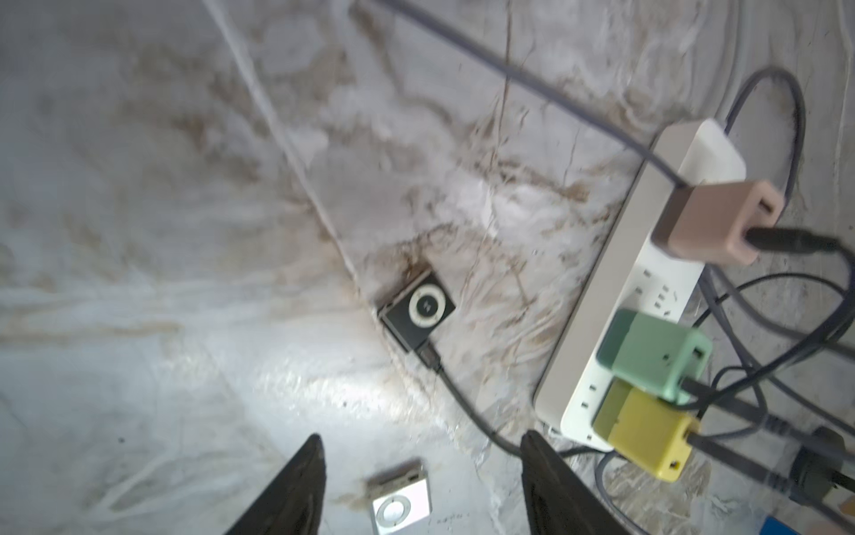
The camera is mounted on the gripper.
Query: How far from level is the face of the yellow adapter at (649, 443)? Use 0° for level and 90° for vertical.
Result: 84 degrees
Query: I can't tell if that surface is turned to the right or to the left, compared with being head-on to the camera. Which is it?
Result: left
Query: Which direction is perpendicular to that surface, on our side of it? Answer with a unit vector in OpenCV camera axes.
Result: x=-0.81, y=-0.33, z=-0.49
